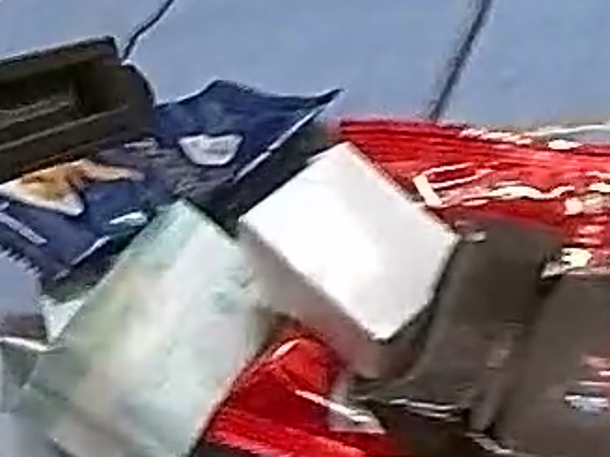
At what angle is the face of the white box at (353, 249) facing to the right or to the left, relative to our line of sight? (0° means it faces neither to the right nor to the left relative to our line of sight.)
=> To the left by 4°
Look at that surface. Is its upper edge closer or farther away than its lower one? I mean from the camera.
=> Farther away
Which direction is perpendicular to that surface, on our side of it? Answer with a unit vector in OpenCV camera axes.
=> (-0.09, -0.60, -0.79)
